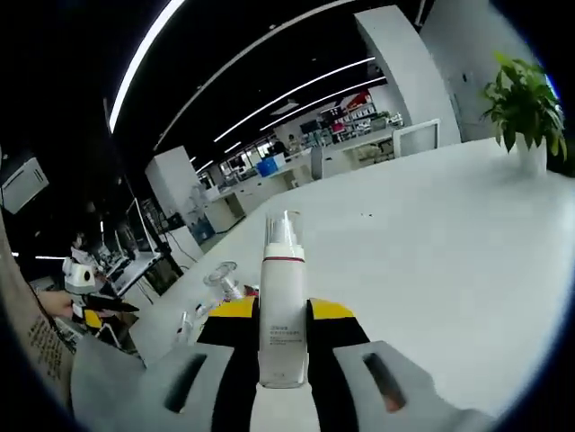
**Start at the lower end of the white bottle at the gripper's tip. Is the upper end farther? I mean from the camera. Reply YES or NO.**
YES

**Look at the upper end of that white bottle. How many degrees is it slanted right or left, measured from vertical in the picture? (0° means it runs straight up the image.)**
left by 1 degree

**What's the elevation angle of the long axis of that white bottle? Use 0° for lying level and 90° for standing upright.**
34 degrees

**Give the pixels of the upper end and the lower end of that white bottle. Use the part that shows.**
<282, 211> and <284, 387>

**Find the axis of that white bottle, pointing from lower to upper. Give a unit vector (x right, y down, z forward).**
[-0.02, -0.84, 0.54]

